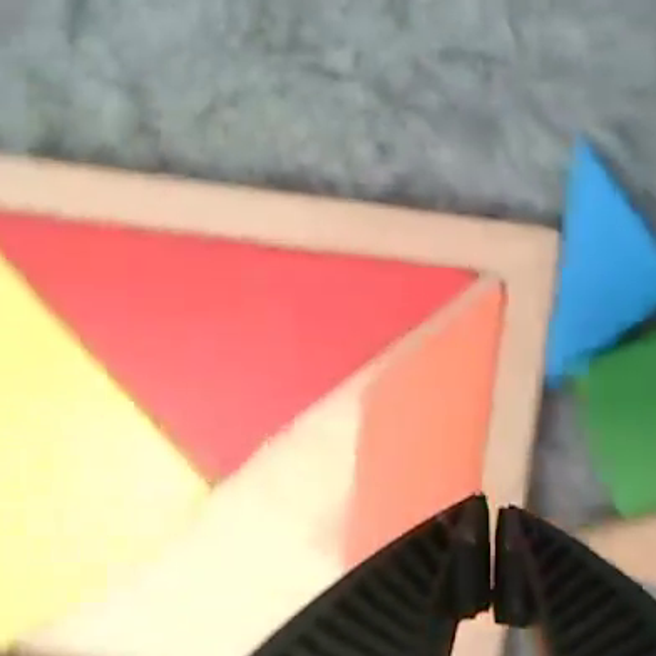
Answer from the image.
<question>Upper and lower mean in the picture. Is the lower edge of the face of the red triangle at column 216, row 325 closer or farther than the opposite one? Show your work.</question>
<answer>Normal (right, down, forward): (-0.26, 0.16, -0.95)
Result: farther</answer>
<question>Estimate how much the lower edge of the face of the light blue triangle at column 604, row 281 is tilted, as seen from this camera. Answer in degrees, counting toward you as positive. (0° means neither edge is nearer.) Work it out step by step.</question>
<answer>Normal (right, down, forward): (-0.26, 0.16, -0.95)
Result: -6</answer>
